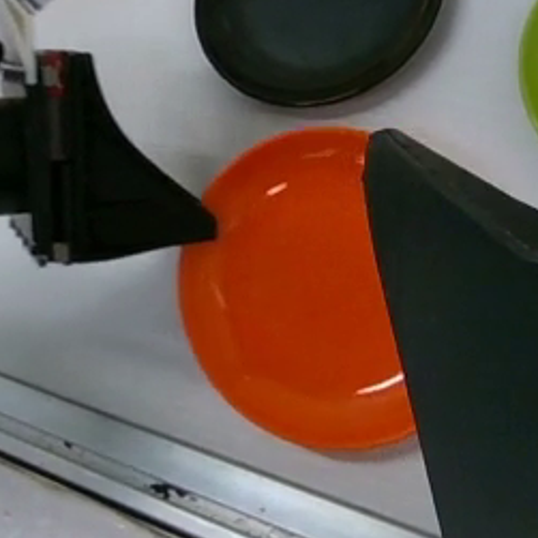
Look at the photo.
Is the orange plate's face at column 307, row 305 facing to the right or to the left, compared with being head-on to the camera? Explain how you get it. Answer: Normal (right, down, forward): x=-0.20, y=-0.20, z=-0.96
Result: left
